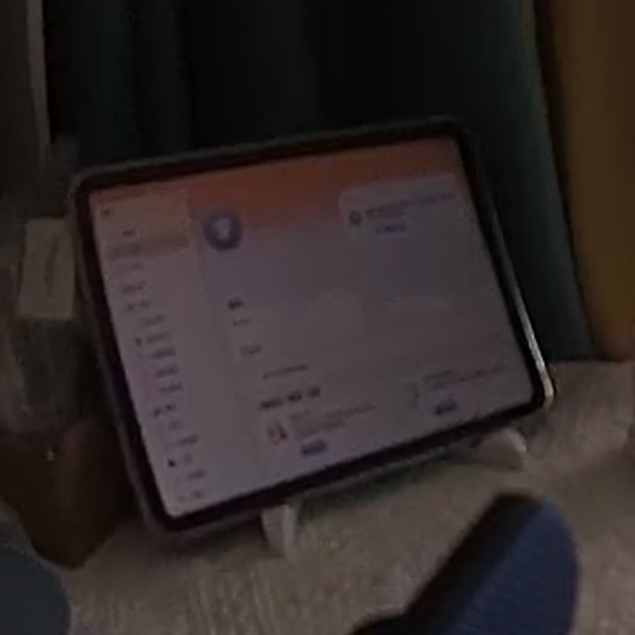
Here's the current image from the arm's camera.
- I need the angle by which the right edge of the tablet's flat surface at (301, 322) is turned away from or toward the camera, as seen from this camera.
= 17° away from the camera
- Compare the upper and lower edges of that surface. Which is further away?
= the upper edge
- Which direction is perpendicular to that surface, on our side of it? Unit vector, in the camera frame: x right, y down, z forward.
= [0.29, -0.22, -0.93]
